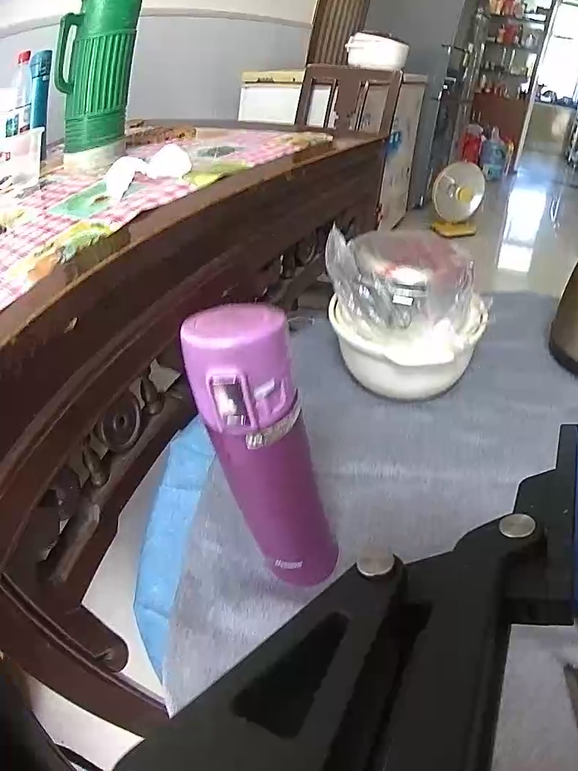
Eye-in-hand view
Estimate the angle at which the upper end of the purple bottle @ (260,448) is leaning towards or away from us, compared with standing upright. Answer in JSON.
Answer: {"direction": "towards", "degrees": 2}
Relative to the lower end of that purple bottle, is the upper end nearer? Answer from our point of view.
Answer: yes
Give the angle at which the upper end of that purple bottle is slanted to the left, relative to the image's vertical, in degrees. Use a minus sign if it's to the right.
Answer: 18
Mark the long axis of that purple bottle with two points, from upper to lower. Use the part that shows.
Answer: (226,305) and (315,584)
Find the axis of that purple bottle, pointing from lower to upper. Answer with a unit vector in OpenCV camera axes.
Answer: [-0.13, -0.75, -0.65]
